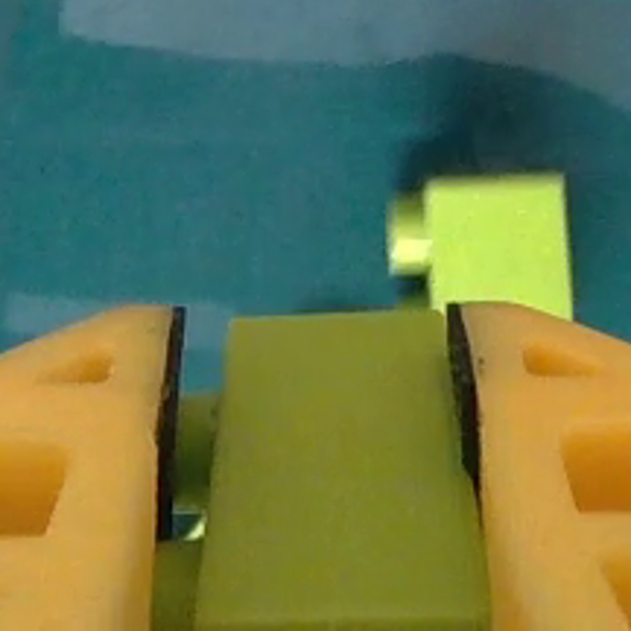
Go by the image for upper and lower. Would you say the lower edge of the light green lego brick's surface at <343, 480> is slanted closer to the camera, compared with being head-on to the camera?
Yes
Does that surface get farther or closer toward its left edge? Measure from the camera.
Farther
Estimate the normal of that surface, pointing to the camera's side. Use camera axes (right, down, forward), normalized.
(-0.14, -0.79, -0.60)
